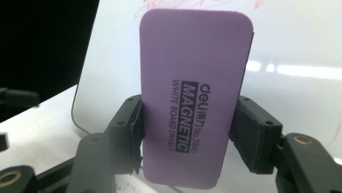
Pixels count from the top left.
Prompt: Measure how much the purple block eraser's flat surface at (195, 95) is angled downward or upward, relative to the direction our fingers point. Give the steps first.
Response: Normal (right, down, forward): x=-0.09, y=0.34, z=-0.94
Fingers: x=-0.01, y=-0.31, z=0.95
Result: Downward by 2°

